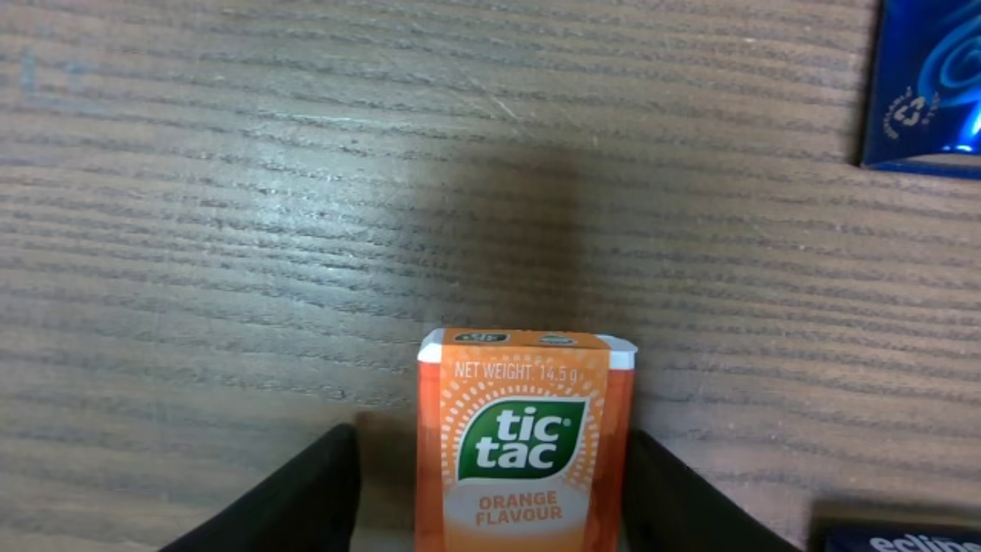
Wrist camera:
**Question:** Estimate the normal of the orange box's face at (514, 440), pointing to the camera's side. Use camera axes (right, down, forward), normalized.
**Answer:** [0.09, 0.11, -0.99]

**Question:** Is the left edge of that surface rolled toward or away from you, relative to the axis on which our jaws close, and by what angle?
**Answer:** 8 degrees toward me

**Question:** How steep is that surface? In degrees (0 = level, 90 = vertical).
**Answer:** 1 degree

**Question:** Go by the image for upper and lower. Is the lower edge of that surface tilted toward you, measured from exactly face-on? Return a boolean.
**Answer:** false

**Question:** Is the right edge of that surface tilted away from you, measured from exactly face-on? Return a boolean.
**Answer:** true

